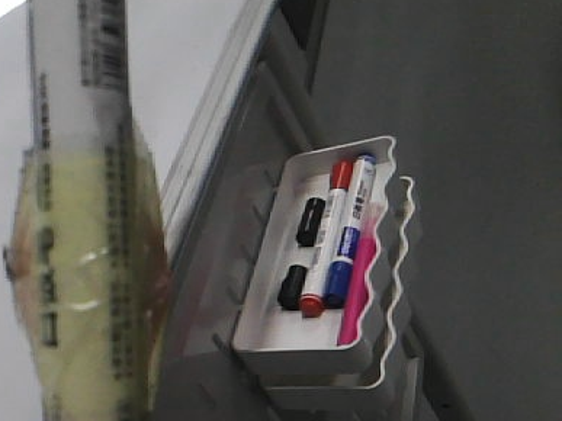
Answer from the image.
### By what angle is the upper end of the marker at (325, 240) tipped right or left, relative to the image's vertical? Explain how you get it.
Ends: upper (345, 160); lower (307, 317)
Result: 14 deg right

